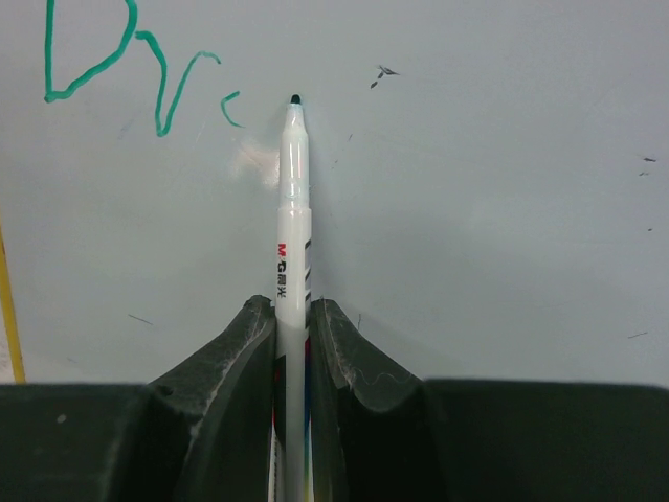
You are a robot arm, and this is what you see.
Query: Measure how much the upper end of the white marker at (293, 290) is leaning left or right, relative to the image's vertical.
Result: 0 degrees.
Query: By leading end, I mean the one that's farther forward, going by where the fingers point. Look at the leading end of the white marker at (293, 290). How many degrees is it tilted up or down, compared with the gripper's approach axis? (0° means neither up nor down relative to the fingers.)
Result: 33 degrees up.
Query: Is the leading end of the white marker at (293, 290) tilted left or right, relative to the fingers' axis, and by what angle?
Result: 0 degrees.
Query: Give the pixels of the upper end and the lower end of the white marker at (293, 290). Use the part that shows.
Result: (295, 94) and (292, 501)
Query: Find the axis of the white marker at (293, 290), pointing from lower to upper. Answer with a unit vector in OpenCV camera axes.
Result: [-0.01, -0.99, 0.13]
